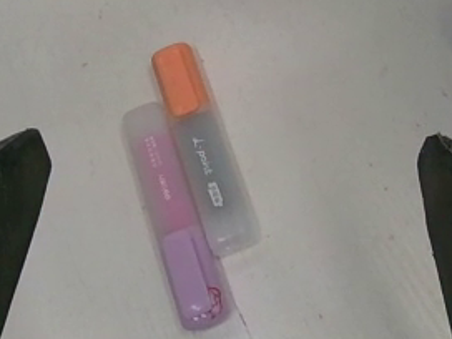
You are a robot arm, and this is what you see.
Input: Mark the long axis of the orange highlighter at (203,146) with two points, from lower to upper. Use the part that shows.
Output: (239,249) and (167,46)
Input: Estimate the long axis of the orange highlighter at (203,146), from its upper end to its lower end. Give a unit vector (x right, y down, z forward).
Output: x=0.33, y=0.90, z=-0.26
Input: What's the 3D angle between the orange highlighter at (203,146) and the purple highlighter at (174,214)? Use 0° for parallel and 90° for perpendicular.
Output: 8 deg
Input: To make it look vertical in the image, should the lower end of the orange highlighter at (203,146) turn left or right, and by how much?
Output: turn it 20 deg left
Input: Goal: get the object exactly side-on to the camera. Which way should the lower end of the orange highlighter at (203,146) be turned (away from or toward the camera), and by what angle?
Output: turn it 18 deg away from the camera
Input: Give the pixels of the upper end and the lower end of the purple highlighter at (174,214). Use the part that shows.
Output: (140,107) and (209,327)
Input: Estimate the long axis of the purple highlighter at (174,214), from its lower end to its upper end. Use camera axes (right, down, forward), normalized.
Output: x=-0.33, y=-0.86, z=0.39
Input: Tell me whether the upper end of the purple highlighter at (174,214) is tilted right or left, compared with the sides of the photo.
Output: left
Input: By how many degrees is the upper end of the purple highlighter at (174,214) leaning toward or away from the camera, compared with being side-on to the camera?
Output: 22 deg away
